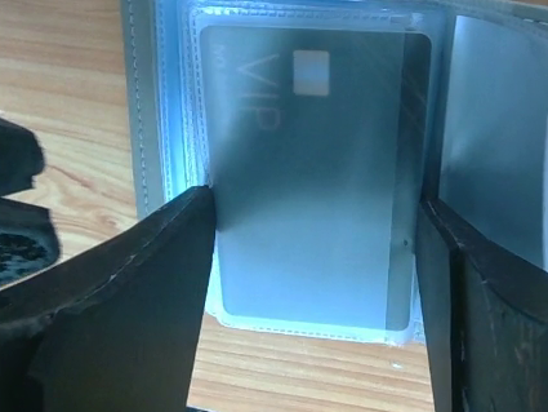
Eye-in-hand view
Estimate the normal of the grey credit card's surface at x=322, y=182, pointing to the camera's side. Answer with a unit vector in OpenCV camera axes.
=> [-0.21, 0.48, -0.85]
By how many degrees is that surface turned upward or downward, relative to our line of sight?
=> Down by 26 degrees.
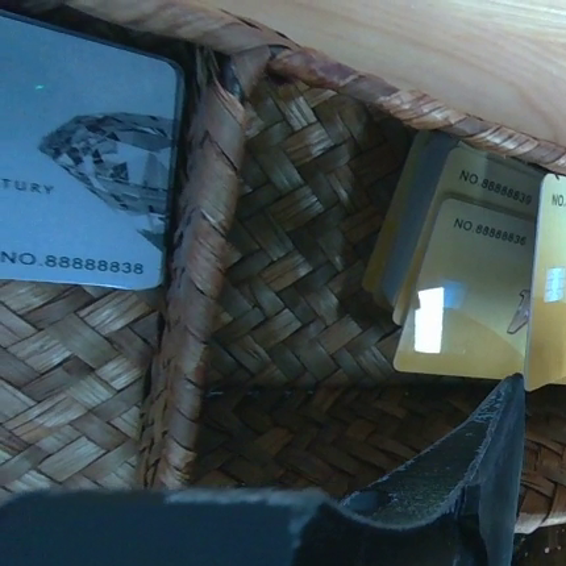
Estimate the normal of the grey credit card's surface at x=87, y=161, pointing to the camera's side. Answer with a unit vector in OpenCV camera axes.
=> [0.15, 0.31, -0.94]
